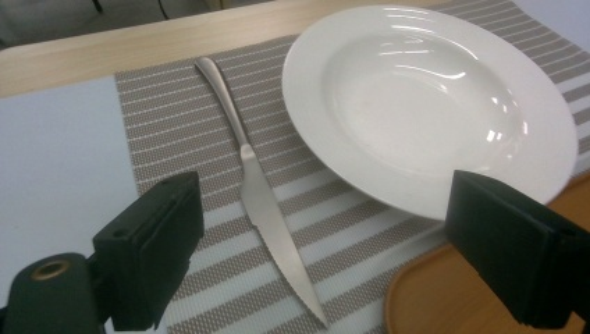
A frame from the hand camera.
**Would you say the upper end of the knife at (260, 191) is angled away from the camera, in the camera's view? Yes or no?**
yes

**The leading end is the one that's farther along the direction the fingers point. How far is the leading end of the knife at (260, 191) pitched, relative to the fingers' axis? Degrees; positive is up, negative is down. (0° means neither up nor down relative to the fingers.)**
44

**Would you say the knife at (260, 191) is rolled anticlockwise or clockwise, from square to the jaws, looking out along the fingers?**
anticlockwise

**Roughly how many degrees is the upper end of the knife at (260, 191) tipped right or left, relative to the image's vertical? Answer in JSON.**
{"direction": "left", "degrees": 21}

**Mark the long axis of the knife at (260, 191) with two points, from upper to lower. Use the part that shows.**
(208, 55) and (314, 333)

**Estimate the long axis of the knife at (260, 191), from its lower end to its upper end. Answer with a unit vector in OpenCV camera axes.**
x=-0.37, y=-0.82, z=0.44

